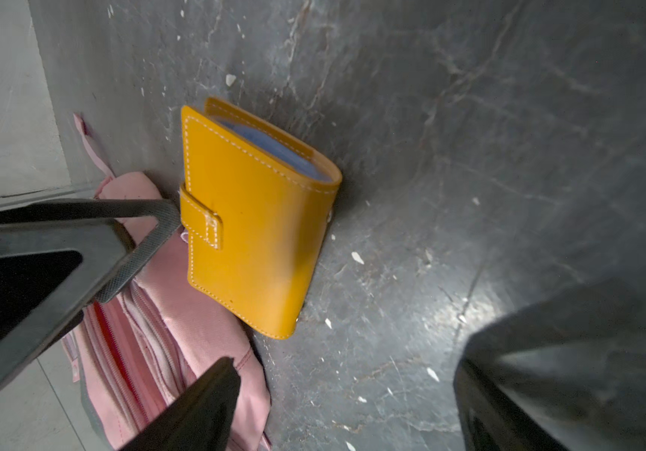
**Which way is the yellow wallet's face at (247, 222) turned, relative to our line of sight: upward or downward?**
Downward.

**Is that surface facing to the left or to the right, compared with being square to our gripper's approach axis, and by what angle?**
24 degrees to the left.

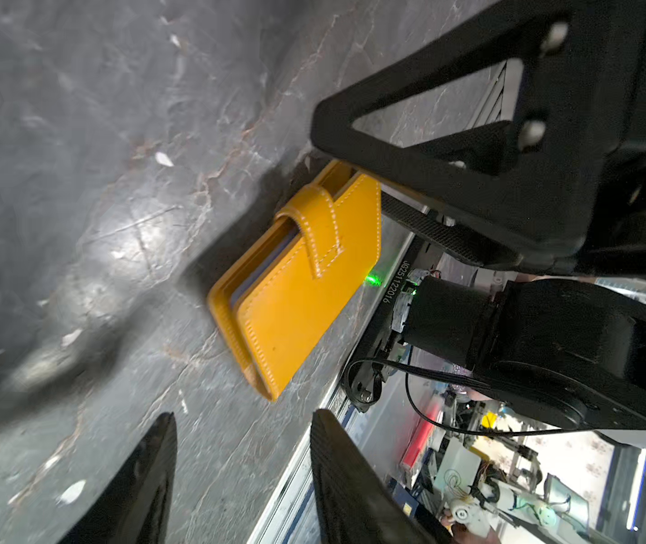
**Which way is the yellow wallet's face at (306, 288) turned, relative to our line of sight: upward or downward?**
Downward.

